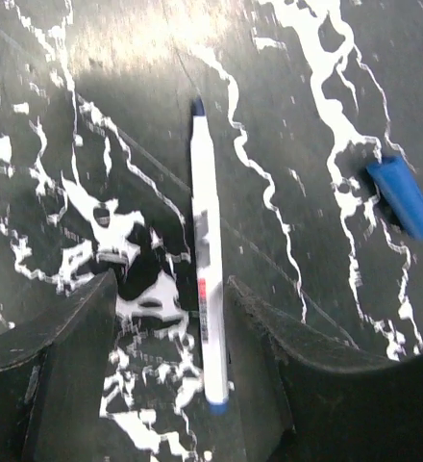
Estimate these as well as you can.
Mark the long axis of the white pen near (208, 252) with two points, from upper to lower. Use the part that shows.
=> (197, 98) and (219, 413)
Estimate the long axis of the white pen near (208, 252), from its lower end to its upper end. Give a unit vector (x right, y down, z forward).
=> [-0.06, -0.95, -0.30]
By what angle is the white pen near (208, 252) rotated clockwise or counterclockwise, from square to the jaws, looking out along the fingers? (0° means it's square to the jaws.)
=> 6 degrees counterclockwise
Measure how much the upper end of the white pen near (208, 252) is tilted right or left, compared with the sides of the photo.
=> 4 degrees left
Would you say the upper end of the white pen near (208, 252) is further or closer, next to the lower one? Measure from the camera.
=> Closer
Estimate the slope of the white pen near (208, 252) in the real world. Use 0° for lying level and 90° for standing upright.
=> 2 degrees
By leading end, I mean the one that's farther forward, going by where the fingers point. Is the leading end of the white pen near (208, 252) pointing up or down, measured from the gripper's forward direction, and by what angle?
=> 58 degrees up
